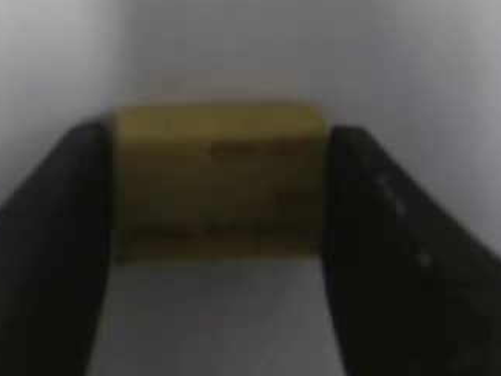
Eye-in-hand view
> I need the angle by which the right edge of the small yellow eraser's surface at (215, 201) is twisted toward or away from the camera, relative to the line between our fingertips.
away from the camera by 4 degrees
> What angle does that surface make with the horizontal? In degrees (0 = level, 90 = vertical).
3 degrees
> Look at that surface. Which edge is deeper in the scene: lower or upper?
the lower edge
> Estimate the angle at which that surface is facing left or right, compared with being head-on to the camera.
right by 5 degrees
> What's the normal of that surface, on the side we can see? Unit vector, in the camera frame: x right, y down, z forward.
x=0.13, y=0.32, z=-0.94
